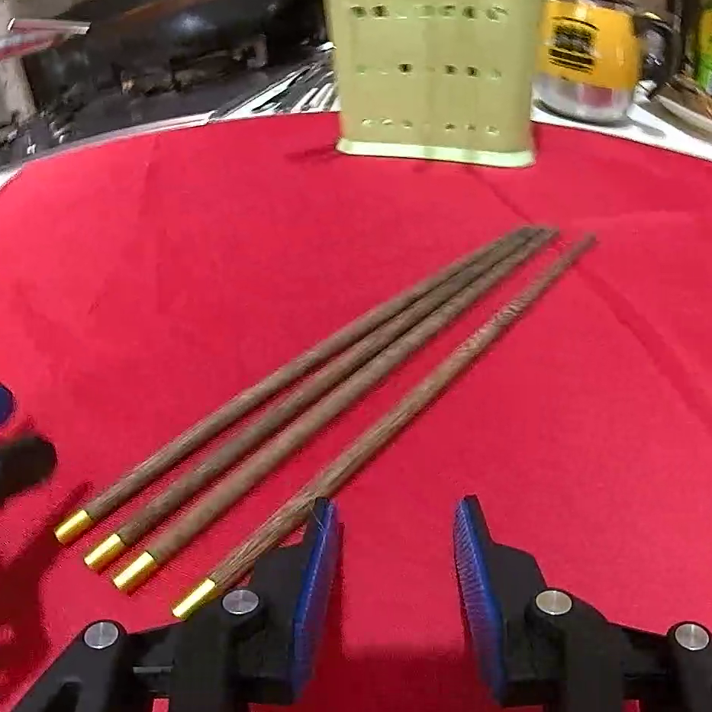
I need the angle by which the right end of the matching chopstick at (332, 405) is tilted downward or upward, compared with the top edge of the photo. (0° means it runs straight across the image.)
40 degrees upward

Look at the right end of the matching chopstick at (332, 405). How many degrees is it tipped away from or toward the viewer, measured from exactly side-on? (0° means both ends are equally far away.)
30 degrees away from the viewer

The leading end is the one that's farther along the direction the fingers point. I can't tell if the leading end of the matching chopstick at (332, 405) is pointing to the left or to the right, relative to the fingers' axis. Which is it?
to the right

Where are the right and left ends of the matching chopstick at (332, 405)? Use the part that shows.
(553, 228) and (118, 588)

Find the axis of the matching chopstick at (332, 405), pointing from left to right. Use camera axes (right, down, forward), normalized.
[0.71, -0.55, 0.44]

